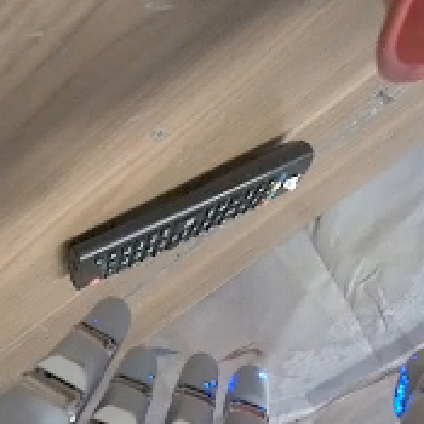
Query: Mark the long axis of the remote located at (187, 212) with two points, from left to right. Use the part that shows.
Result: (67, 271) and (313, 151)
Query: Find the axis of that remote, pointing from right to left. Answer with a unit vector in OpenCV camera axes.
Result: [-0.82, 0.36, -0.44]
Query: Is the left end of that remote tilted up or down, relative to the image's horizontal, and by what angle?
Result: Down by 26°.
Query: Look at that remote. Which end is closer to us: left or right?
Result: Left.
